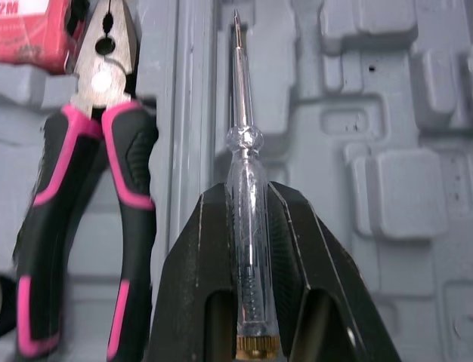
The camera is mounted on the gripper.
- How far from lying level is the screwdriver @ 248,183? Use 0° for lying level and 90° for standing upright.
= 13 degrees.
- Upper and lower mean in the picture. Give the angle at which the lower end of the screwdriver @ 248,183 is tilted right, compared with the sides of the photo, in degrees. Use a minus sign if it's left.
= 4
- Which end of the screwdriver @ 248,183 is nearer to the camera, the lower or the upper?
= Lower.
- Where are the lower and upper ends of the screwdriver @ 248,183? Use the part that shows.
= 259,359 and 236,10
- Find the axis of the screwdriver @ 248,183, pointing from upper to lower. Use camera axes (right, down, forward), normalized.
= [0.05, 0.92, -0.39]
